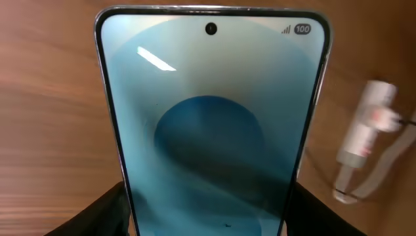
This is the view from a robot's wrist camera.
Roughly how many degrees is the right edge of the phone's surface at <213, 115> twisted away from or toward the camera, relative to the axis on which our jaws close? 2° toward the camera.
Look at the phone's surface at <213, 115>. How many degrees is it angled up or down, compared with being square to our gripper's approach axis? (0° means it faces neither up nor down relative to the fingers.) 4° up.
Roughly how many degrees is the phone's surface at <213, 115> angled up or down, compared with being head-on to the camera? 22° down.
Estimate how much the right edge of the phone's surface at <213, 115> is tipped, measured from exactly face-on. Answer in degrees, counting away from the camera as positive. -1
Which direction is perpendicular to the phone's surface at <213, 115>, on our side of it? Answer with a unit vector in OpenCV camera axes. [-0.04, 0.38, -0.92]
